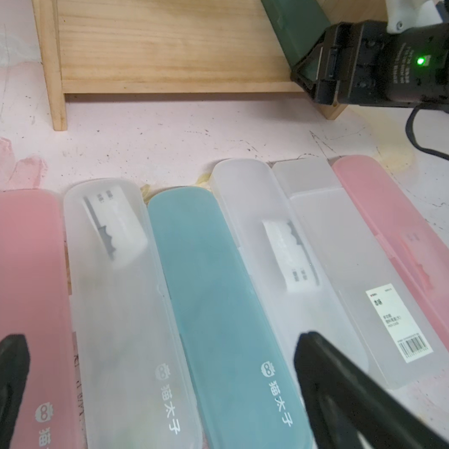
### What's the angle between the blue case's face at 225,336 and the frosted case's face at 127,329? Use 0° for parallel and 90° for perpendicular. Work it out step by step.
Normal (right, down, forward): x=0.35, y=-0.48, z=-0.81
Other normal: x=0.37, y=-0.47, z=-0.80
Result: 2 degrees

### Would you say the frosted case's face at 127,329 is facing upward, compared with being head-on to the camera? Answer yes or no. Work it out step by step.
Normal (right, down, forward): x=0.37, y=-0.47, z=-0.80
Result: yes

